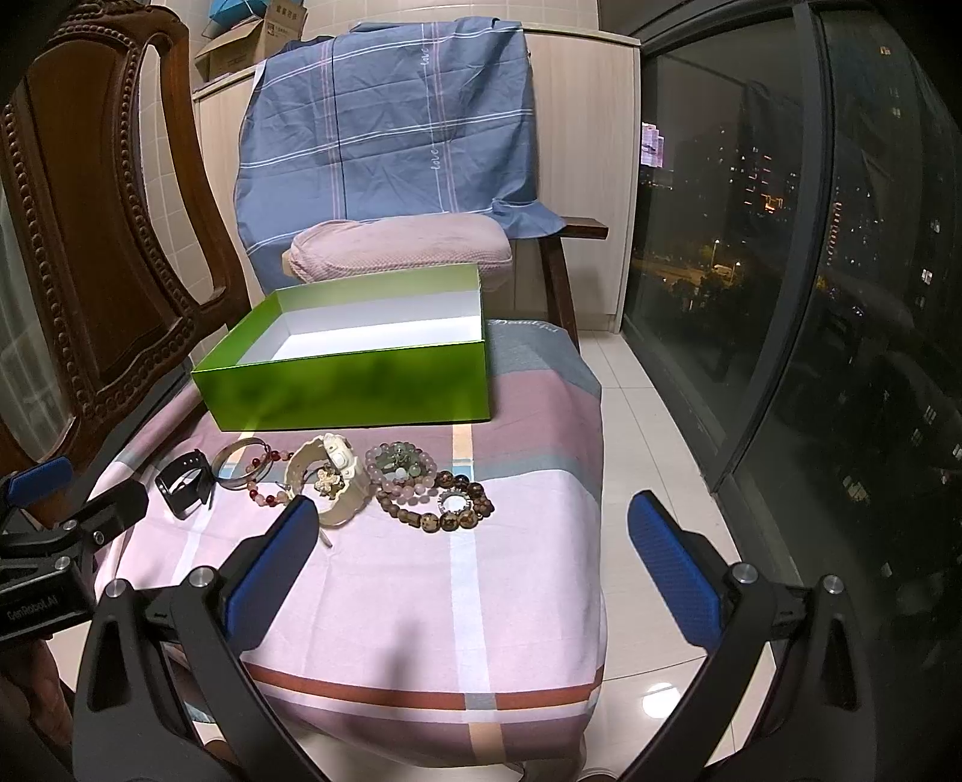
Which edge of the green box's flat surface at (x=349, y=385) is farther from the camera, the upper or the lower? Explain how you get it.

Normal (right, down, forward): (0.03, 0.59, -0.81)
Result: lower

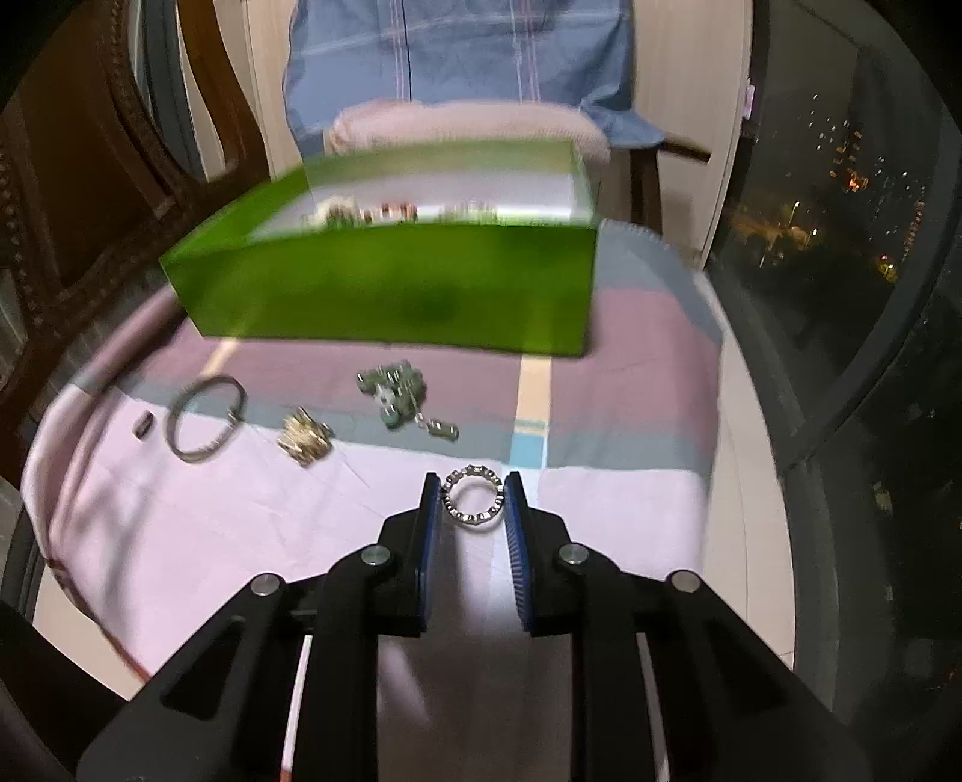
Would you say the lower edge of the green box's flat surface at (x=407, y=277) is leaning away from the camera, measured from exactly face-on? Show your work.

Normal (right, down, forward): (-0.16, 0.75, -0.64)
Result: yes

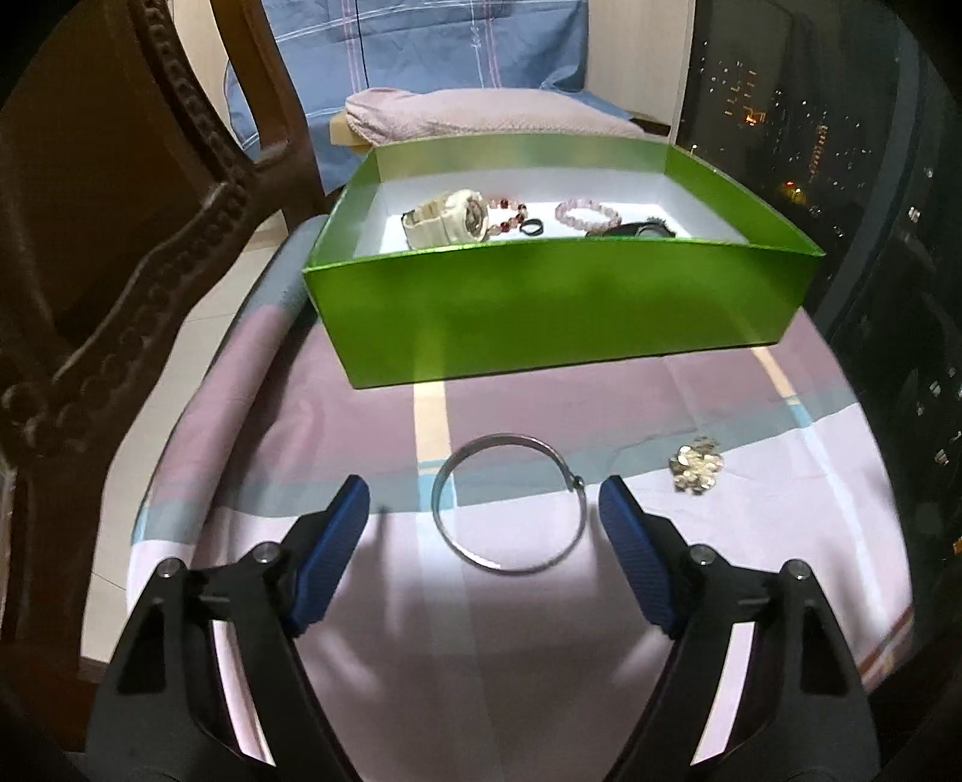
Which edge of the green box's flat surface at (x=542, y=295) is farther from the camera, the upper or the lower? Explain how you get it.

Normal (right, down, forward): (0.12, 0.78, -0.61)
Result: lower

